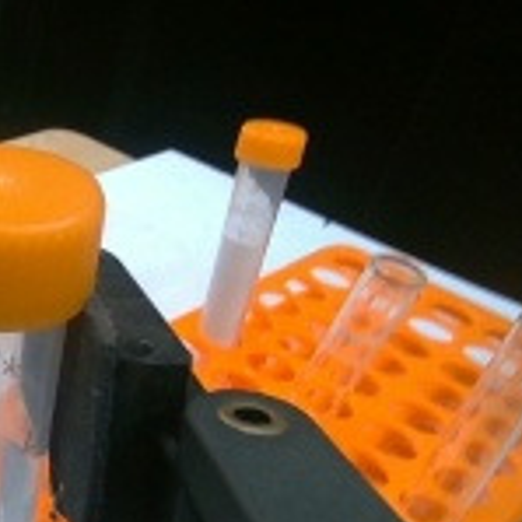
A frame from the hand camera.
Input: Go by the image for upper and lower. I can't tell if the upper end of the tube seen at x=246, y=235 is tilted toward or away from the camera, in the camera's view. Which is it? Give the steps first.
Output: Ends: upper x=279, y=121; lower x=214, y=343
Axis, lower to upper (right, down, forward): x=0.24, y=-0.89, z=-0.40
Result: toward
